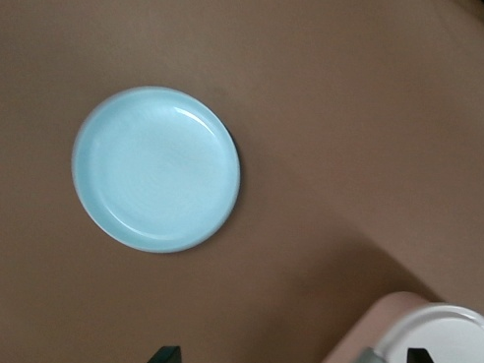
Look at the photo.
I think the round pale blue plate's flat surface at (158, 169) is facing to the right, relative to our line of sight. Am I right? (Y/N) N
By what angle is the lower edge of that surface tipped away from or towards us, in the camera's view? 2 deg towards.
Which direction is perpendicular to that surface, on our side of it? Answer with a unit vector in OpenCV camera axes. [-0.12, -0.01, -0.99]
